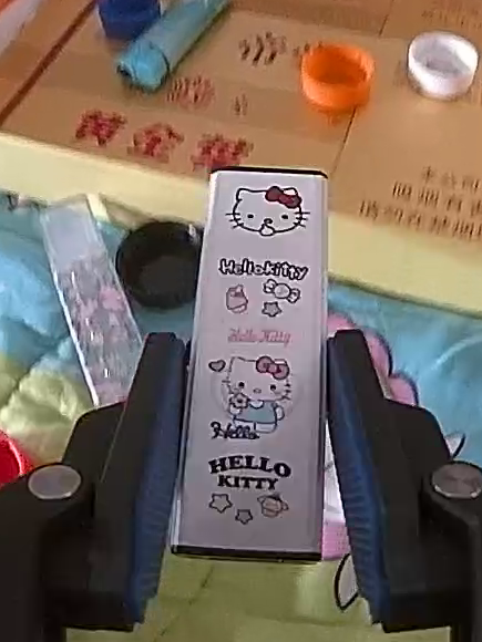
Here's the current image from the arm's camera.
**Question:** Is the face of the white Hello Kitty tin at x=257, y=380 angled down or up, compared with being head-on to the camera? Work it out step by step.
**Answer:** Normal (right, down, forward): x=0.00, y=-0.39, z=-0.92
Result: Up.

